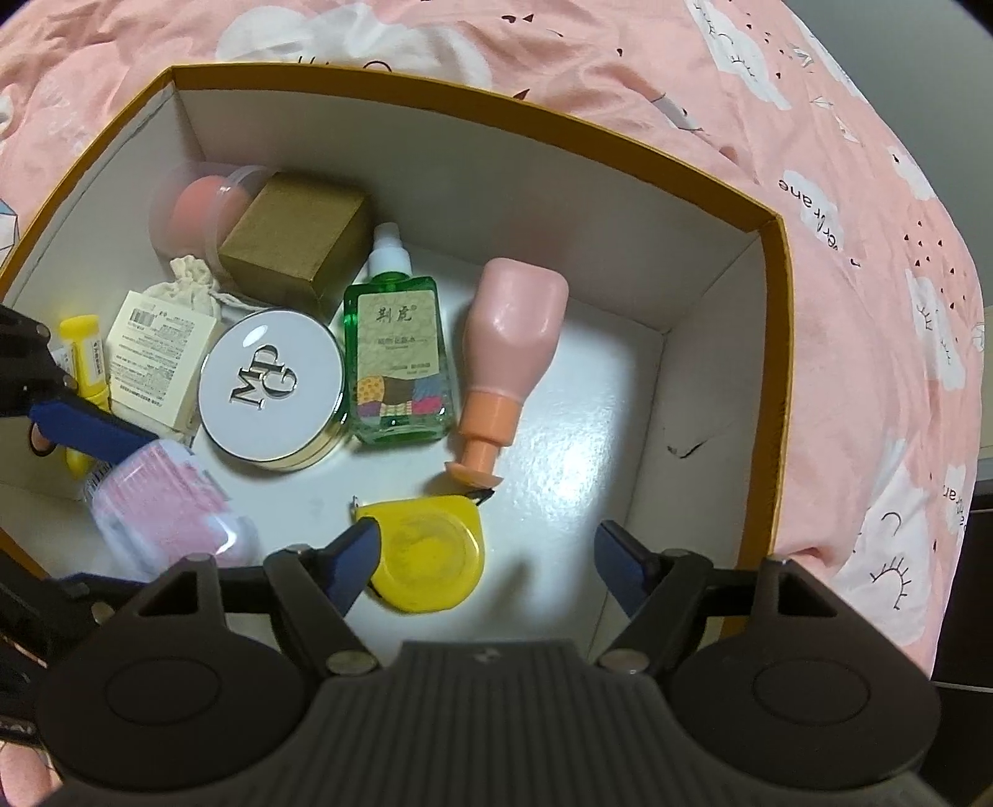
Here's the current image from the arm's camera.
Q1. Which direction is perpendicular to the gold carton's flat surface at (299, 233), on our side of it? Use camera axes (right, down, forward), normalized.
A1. [0.14, -0.27, -0.95]

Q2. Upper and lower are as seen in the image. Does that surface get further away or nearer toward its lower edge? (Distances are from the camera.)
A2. nearer

